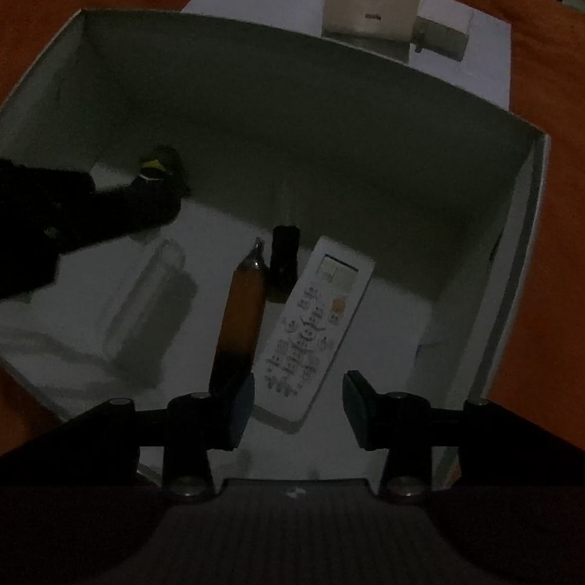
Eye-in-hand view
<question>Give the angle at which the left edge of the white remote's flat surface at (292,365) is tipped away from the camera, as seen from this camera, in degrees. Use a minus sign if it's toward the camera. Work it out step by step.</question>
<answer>Normal (right, down, forward): (0.02, -0.18, -0.98)
Result: -1</answer>
